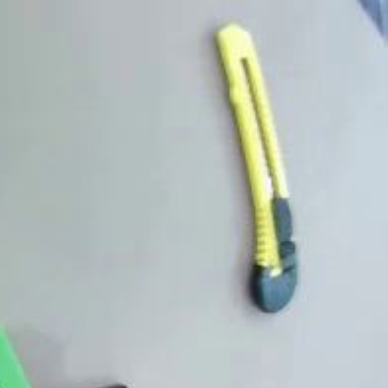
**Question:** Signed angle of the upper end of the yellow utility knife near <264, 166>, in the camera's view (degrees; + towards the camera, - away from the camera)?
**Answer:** -1

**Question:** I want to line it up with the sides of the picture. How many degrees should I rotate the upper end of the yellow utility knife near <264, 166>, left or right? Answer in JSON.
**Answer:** {"turn": "right", "degrees": 10}

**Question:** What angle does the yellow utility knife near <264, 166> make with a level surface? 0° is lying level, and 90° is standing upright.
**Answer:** 3 deg

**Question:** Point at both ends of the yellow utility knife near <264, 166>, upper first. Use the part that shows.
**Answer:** <232, 25> and <283, 310>

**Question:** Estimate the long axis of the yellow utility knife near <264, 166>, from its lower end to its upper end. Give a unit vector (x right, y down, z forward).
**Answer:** [-0.19, -0.98, 0.00]

